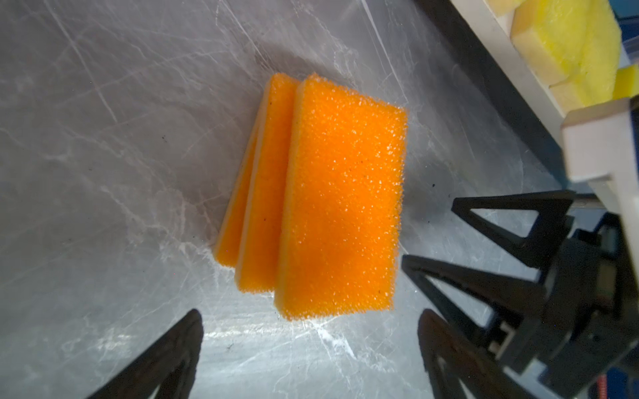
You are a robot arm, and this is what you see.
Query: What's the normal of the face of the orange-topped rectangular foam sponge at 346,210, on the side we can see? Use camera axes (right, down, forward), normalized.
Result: x=0.41, y=-0.02, z=-0.91
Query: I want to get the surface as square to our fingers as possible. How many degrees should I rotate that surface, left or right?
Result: Turn it left by 24°.
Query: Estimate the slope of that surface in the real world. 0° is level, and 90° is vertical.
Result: 3°.
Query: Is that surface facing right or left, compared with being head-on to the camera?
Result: Right.
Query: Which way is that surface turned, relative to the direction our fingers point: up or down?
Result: Up.
